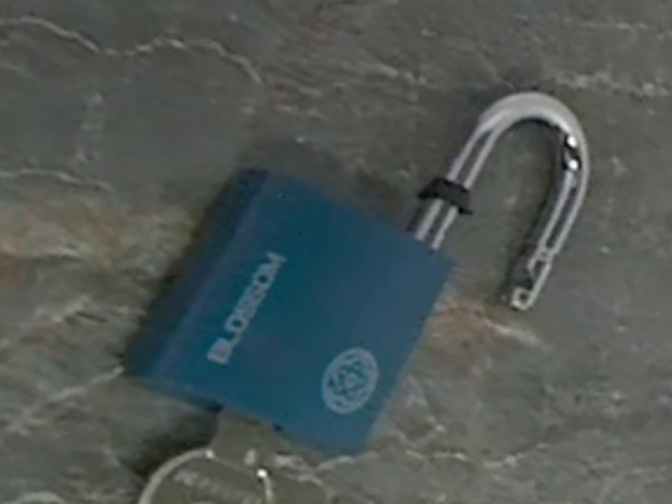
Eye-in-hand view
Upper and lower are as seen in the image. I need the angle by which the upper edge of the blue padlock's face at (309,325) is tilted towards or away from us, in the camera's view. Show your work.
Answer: Normal (right, down, forward): [0.53, 0.02, -0.85]
Result: towards by 3°
